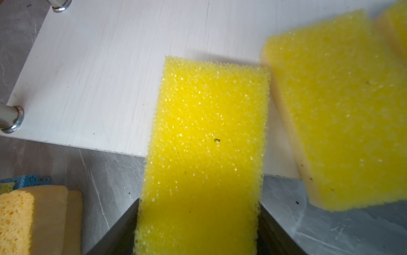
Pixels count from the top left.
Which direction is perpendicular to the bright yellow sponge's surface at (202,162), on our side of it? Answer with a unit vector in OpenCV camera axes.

(-0.02, -0.13, -0.99)

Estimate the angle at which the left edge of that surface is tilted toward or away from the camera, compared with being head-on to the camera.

2° away

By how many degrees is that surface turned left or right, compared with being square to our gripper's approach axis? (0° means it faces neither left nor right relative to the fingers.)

5° left

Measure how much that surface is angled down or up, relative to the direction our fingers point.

36° up

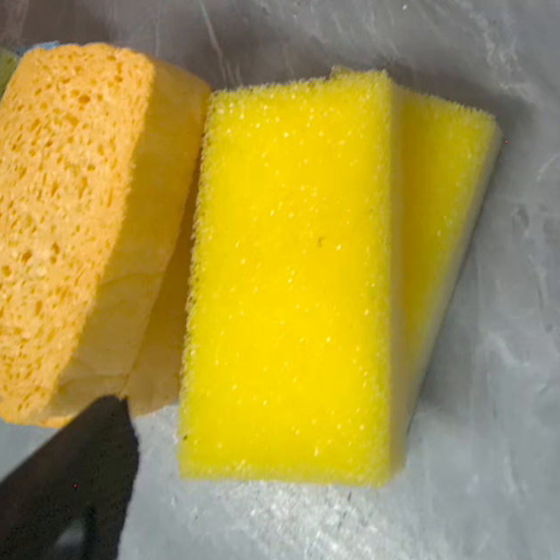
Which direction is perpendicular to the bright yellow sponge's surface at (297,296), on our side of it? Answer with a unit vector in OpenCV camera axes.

(-0.46, -0.05, -0.89)

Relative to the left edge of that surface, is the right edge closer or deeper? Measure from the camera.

Closer

